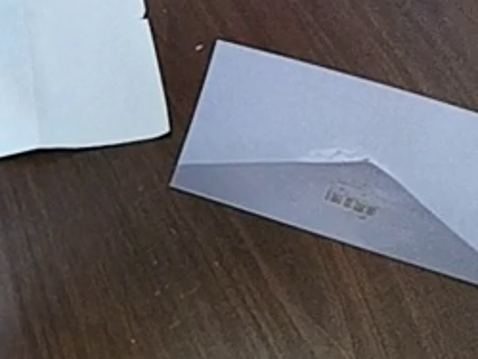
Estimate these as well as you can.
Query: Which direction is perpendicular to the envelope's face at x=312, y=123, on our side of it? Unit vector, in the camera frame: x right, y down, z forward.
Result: (0.11, -0.36, -0.93)
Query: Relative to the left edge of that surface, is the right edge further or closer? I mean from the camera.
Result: further
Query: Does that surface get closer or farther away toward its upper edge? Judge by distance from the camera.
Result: farther away
